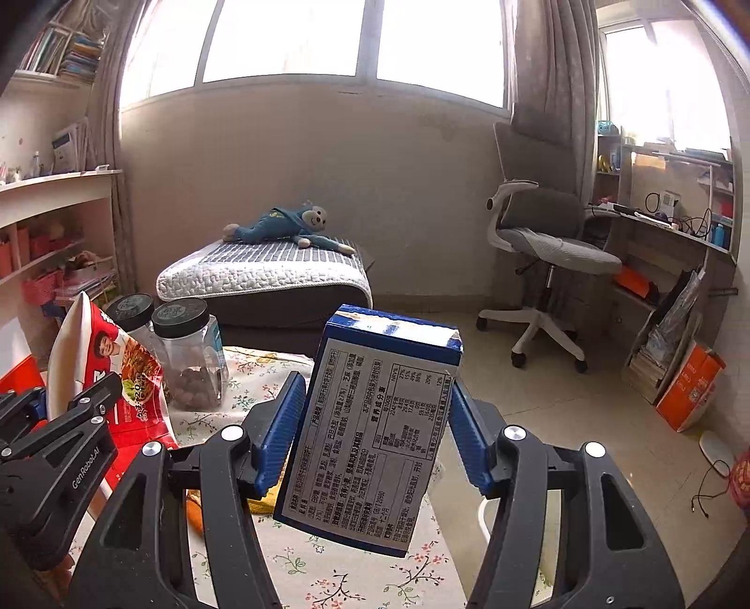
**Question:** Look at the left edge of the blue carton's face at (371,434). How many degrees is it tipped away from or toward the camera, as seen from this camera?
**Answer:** 6° away

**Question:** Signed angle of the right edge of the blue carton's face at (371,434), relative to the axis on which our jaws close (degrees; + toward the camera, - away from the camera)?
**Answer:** 5

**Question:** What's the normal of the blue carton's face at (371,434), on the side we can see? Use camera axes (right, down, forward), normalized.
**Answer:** x=-0.09, y=-0.41, z=-0.91

